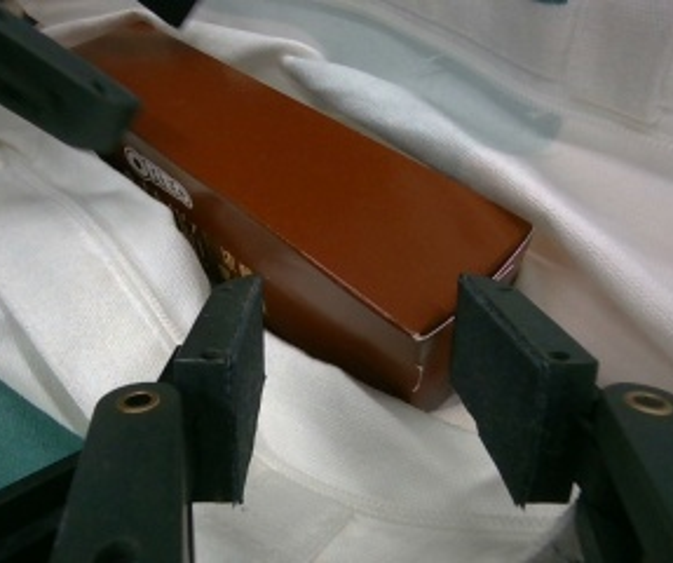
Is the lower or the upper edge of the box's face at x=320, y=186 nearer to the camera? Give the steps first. Normal (right, down, forward): [0.00, -0.61, -0.79]
Result: Lower.
